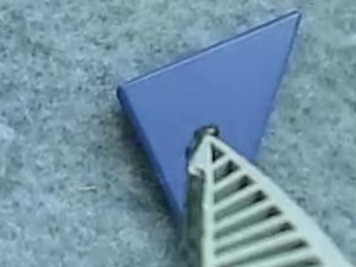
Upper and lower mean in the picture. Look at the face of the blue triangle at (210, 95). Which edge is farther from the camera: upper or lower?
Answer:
Upper.
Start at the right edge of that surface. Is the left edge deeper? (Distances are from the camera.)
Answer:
No.
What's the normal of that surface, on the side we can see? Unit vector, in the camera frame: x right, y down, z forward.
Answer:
x=0.15, y=-0.21, z=-0.97
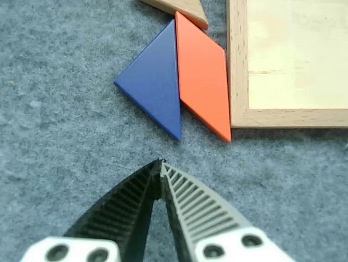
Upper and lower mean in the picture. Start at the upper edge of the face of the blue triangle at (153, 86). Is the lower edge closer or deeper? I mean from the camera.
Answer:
Closer.
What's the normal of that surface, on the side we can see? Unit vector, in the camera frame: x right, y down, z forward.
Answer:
x=0.00, y=-0.11, z=-0.99
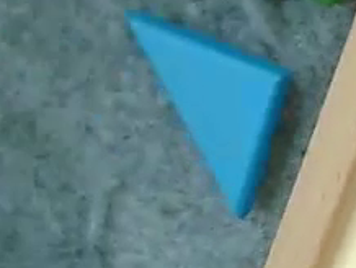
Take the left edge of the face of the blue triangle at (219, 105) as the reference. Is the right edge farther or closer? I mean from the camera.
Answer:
Closer.
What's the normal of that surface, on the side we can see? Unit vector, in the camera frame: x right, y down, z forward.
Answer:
x=-0.43, y=0.22, z=-0.88
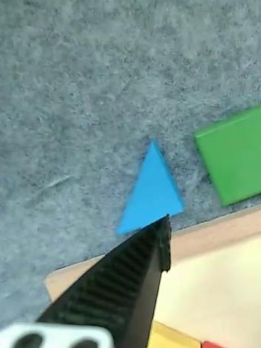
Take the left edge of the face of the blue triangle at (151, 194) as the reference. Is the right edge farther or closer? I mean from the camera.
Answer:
Closer.
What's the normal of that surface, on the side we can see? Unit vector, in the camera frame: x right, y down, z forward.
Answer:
x=-0.21, y=0.21, z=-0.96
